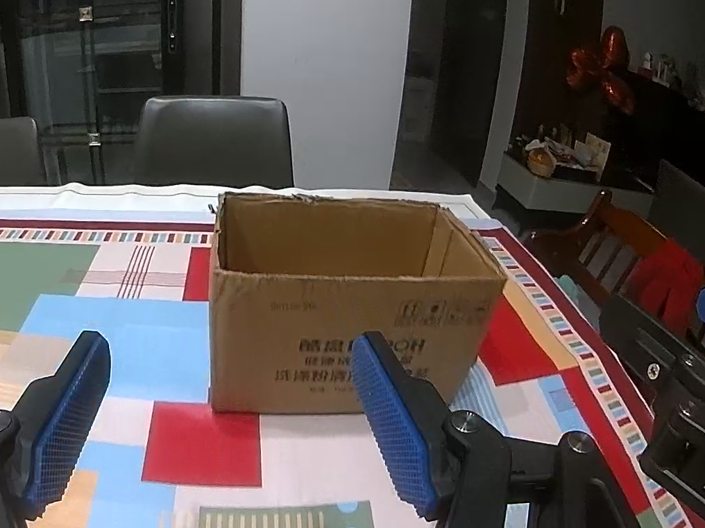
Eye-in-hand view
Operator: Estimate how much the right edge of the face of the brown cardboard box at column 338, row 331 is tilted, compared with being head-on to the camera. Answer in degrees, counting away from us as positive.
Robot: 12
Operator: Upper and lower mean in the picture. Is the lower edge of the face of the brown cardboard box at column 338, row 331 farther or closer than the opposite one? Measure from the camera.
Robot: farther
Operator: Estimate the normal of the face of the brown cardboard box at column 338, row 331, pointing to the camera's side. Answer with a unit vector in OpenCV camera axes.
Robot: x=0.19, y=0.53, z=-0.82
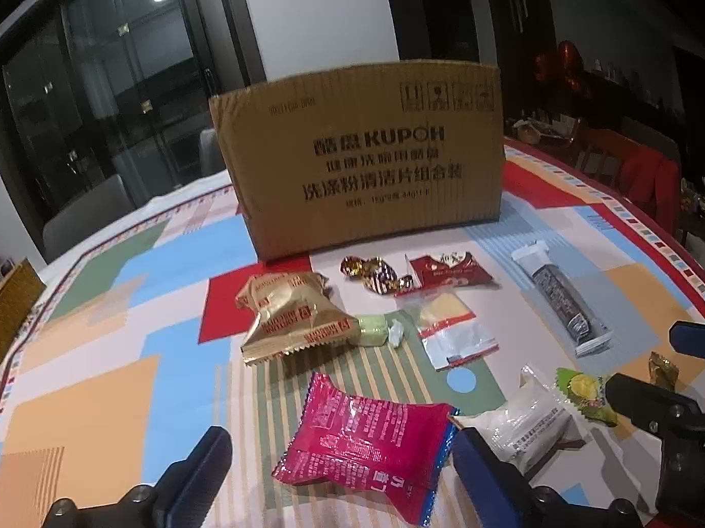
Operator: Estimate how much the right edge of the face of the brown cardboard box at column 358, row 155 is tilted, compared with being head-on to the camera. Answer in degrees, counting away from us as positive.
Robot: 11
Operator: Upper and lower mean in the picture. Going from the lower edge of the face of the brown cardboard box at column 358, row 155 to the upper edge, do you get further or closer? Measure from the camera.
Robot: closer
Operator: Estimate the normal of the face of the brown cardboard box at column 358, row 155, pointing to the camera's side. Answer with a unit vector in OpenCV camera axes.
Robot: x=0.18, y=0.51, z=-0.84
